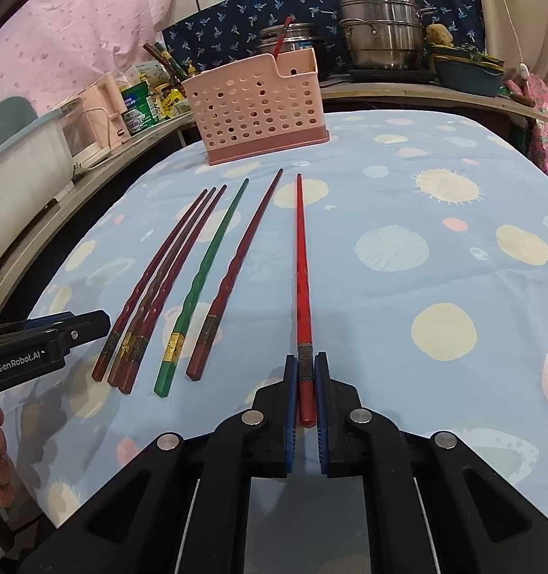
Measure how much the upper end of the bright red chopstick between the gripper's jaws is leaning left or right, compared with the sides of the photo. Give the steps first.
Ends: upper [299, 173]; lower [307, 428]
Result: 2 degrees left
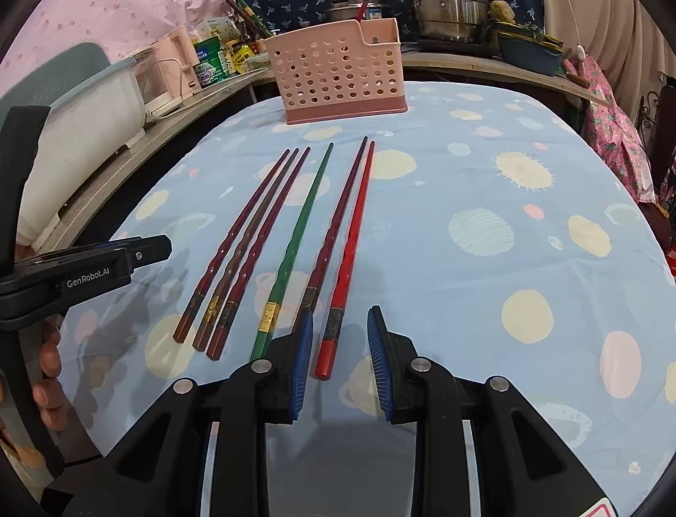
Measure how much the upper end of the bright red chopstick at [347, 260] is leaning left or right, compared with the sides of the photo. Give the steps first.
Ends: upper [373, 141]; lower [321, 379]
Result: 12 degrees right
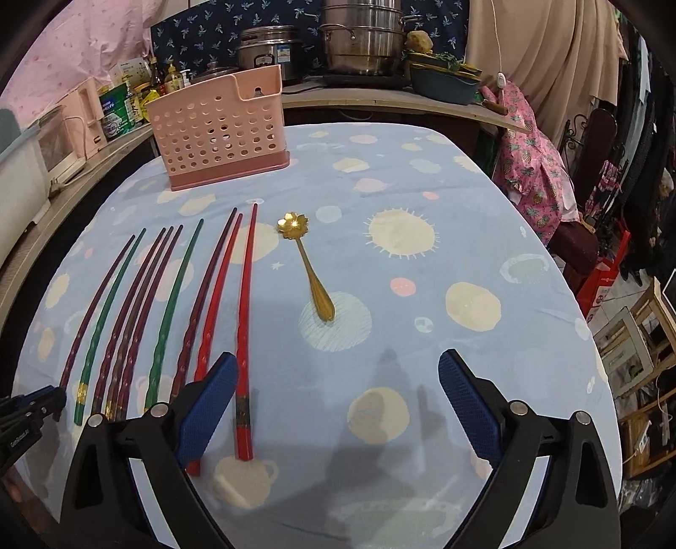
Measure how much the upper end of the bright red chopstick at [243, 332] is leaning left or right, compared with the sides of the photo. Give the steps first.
Ends: upper [255, 204]; lower [246, 461]
Result: 2 degrees right
